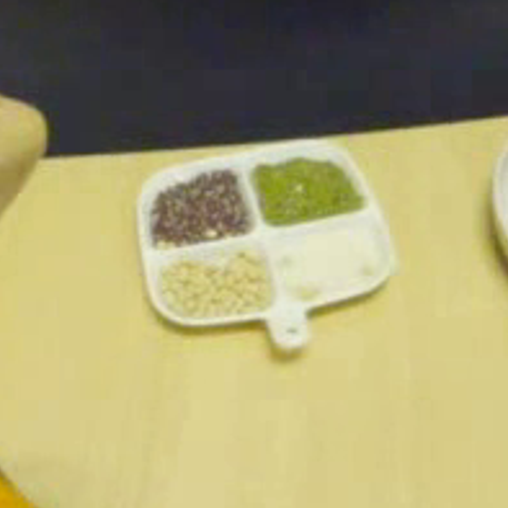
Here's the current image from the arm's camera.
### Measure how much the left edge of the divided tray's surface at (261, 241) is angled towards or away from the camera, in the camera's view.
0°

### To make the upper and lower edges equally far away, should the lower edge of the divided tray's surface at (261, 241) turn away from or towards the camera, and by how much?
turn it 42° away from the camera

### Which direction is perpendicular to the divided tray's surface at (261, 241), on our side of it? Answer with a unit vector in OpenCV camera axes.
(0.00, -0.65, -0.76)

